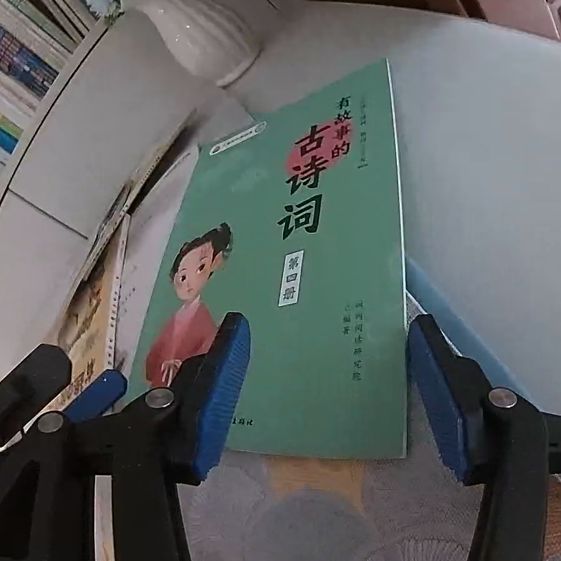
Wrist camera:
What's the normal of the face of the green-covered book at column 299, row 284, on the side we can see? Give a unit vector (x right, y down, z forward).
(-0.61, -0.43, -0.66)
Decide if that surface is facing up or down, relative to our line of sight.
up
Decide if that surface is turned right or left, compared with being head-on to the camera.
left
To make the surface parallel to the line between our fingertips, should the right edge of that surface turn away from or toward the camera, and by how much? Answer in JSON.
{"turn": "away", "degrees": 33}
